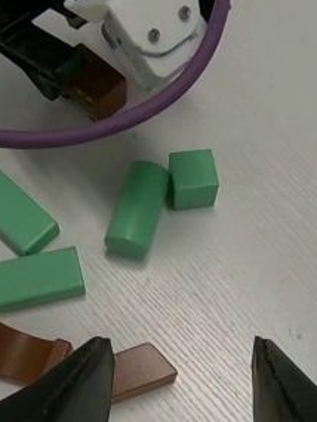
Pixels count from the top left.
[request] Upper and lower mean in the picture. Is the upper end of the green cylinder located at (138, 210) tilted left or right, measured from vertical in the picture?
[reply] Right.
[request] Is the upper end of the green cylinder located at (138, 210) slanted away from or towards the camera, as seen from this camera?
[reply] Away from the camera.
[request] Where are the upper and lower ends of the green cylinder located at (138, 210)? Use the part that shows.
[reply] (151, 162) and (124, 257)
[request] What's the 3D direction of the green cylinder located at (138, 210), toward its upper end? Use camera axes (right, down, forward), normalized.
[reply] x=0.24, y=-0.87, z=0.43
